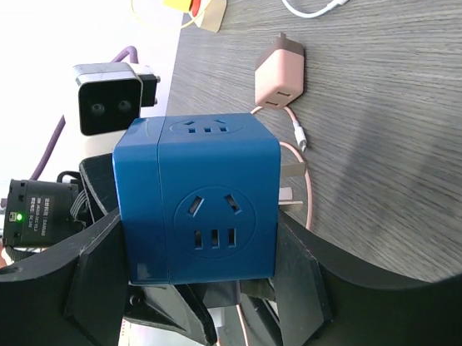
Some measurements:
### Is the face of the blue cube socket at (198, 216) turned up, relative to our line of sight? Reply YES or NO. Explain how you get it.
Normal (right, down, forward): (0.13, 0.32, -0.94)
Result: NO

